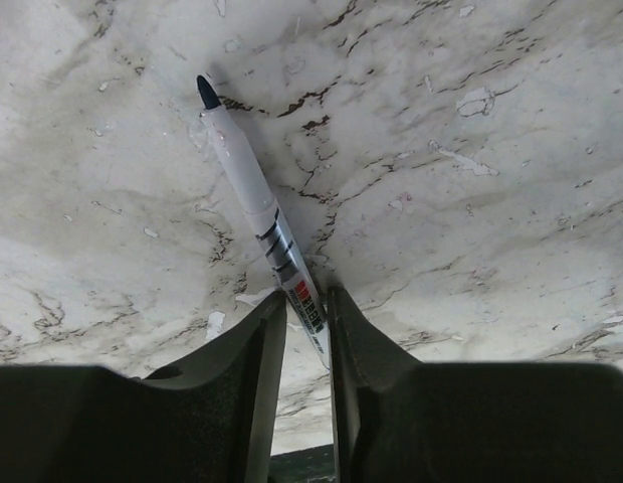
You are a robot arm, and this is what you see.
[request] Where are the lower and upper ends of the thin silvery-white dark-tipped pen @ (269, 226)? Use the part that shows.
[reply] (336, 366) and (198, 75)
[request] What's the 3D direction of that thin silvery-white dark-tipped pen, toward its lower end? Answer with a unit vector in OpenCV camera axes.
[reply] x=0.27, y=0.69, z=0.68
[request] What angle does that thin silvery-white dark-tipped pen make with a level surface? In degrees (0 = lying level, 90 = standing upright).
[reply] 2 deg
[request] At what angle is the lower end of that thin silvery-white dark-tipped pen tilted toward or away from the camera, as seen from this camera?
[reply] Away from the camera by 45 deg
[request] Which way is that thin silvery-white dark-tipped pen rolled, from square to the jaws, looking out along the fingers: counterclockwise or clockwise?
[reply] Counterclockwise
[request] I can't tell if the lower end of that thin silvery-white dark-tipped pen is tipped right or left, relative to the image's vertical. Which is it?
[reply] Right
